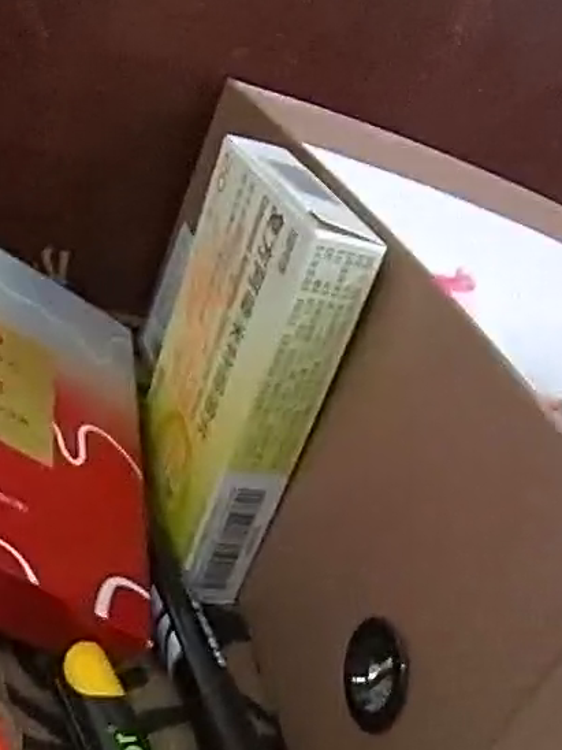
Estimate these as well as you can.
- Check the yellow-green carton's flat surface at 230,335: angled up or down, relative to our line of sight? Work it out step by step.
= Normal (right, down, forward): (-0.87, -0.13, -0.48)
Result: Up
